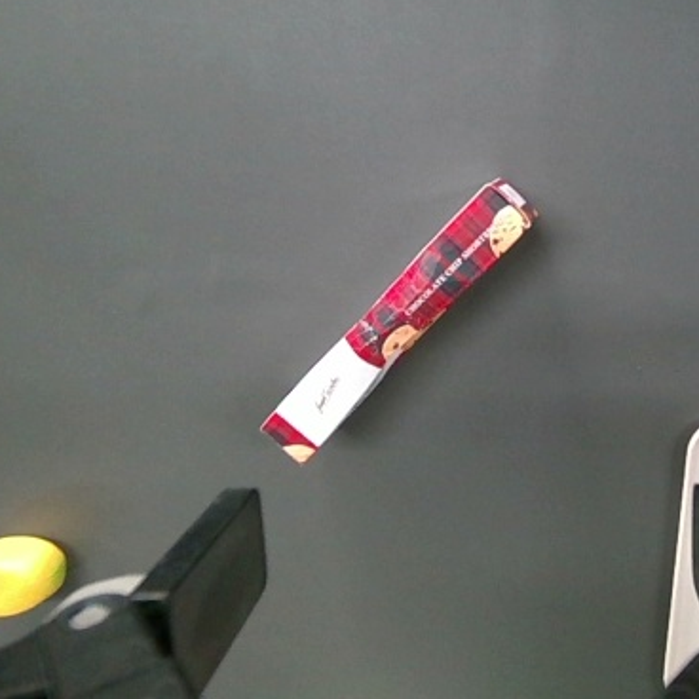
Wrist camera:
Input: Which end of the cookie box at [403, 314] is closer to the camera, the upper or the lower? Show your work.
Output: Ends: upper [521, 194]; lower [277, 444]
Axis, lower to upper (right, down, forward): (0.64, -0.67, -0.39)
Result: upper
